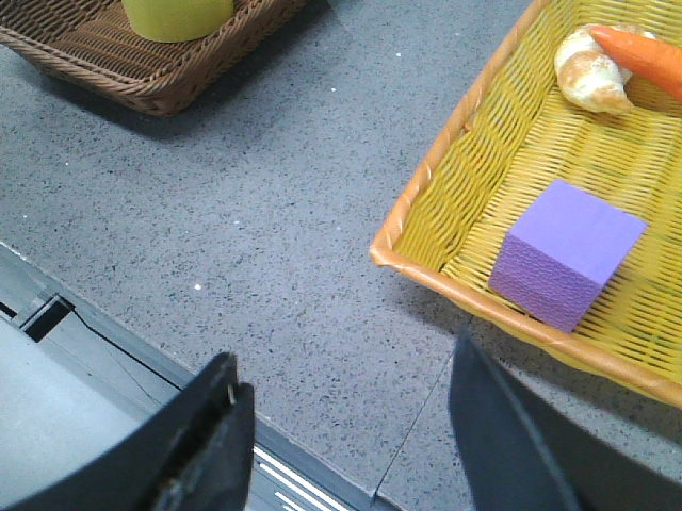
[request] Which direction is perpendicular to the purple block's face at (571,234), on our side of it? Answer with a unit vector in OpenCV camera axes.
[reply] [-0.02, -0.59, -0.81]
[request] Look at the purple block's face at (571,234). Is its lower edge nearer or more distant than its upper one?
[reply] nearer
